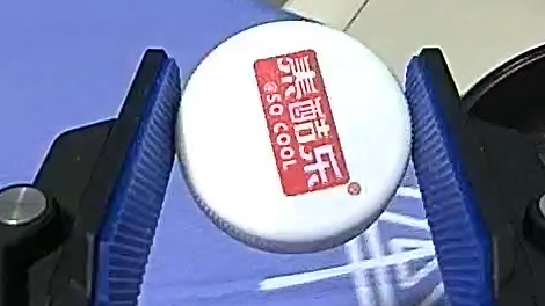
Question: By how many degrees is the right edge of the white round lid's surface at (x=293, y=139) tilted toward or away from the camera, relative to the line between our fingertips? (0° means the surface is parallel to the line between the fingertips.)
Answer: 1 degree away

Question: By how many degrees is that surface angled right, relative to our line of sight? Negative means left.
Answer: 2

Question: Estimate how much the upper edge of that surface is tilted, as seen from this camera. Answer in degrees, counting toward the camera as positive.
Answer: -13

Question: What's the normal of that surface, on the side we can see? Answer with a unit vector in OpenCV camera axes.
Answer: [0.00, -0.21, -0.98]

